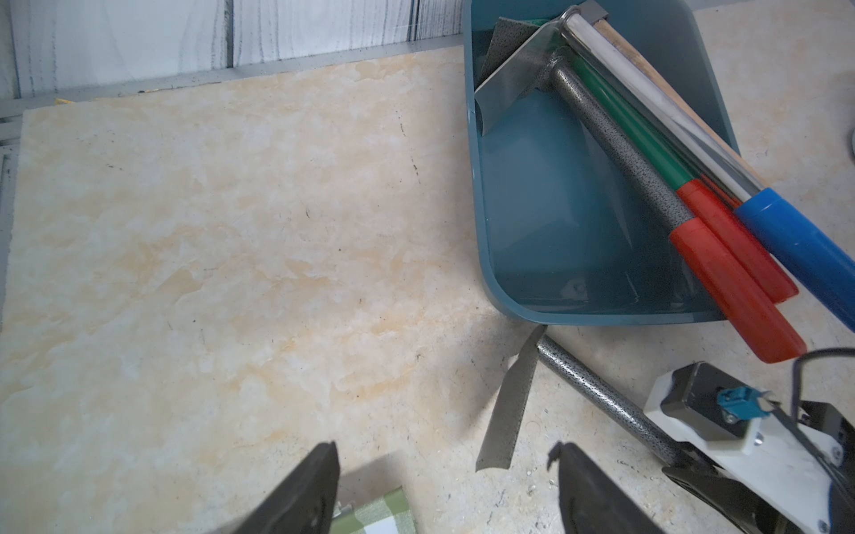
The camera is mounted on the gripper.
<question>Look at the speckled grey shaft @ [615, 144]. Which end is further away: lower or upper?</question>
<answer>Upper.</answer>
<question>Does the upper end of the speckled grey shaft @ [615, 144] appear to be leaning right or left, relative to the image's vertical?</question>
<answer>Left.</answer>
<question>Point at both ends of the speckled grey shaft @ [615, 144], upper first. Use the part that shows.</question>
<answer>[552, 66] and [681, 224]</answer>
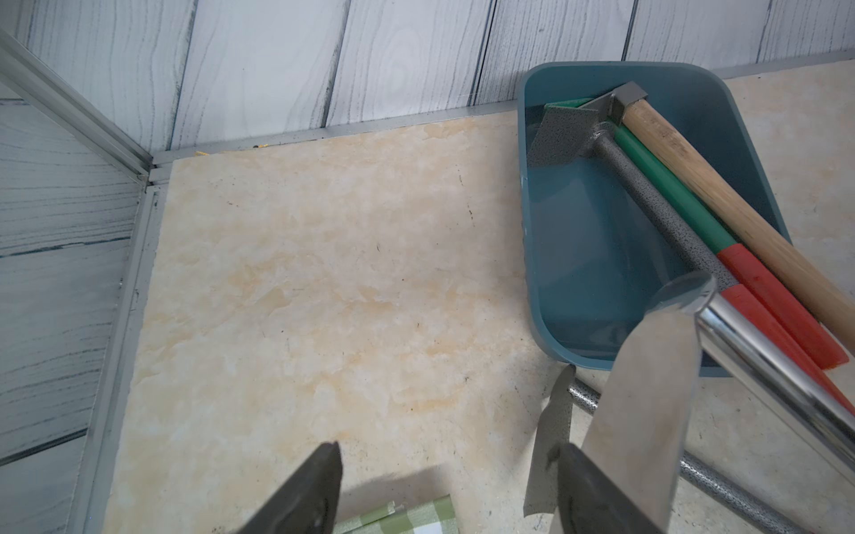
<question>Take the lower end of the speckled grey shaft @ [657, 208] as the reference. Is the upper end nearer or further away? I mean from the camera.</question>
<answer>Further away.</answer>
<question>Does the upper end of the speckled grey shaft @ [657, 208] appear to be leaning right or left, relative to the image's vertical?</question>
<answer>Left.</answer>
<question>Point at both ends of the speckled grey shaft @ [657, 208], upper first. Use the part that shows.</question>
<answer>[597, 136] and [725, 289]</answer>
